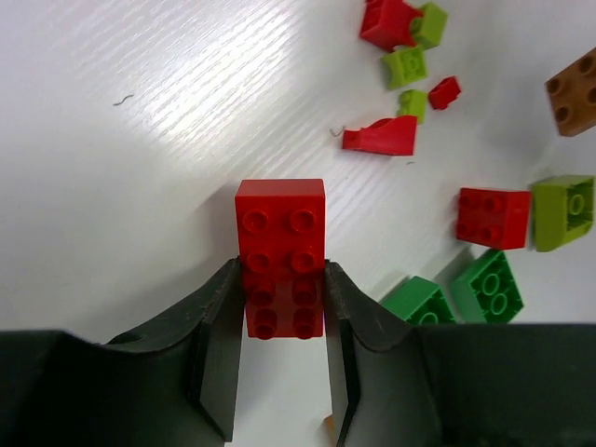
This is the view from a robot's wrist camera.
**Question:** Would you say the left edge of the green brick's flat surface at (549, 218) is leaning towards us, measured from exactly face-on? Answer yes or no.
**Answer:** No.

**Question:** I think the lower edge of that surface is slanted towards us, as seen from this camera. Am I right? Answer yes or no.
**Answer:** No.

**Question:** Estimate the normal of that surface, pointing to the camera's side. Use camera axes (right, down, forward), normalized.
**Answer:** (-0.90, 0.25, -0.35)

